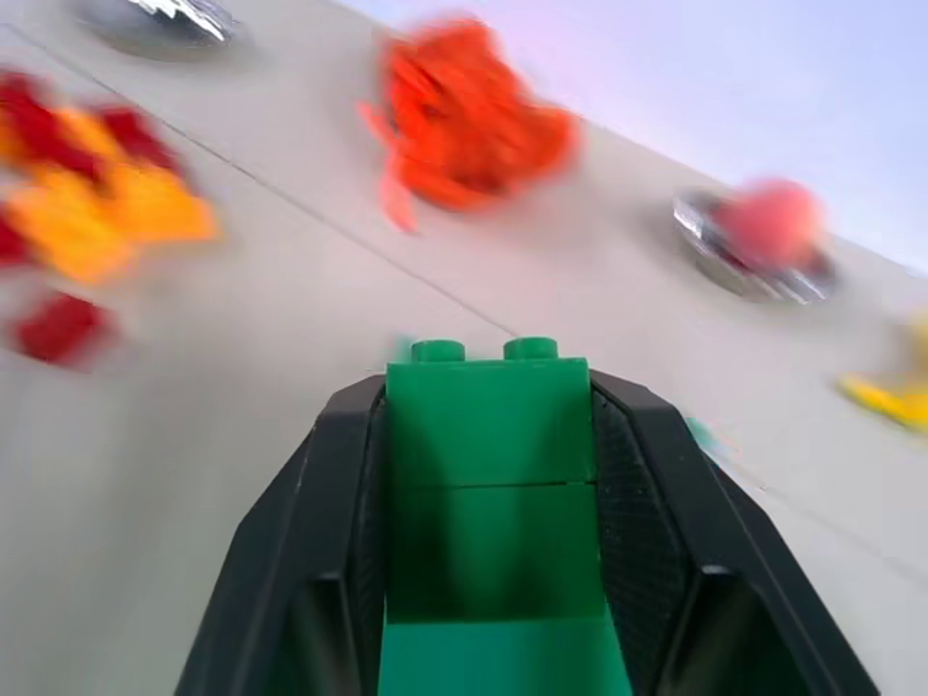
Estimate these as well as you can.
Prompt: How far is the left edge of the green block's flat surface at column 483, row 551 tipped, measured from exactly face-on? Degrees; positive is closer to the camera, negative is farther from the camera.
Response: 6

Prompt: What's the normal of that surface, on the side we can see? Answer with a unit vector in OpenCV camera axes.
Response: x=0.08, y=-0.11, z=-0.99

